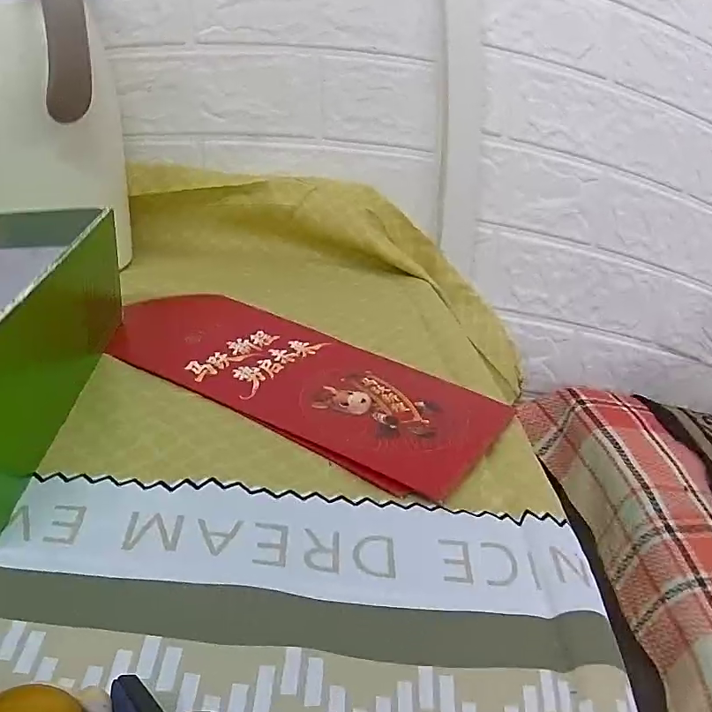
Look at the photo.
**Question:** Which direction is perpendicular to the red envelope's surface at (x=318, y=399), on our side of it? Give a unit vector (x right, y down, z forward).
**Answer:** (0.10, -0.90, -0.42)

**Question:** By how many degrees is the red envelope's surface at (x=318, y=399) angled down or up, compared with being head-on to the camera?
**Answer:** up by 61°

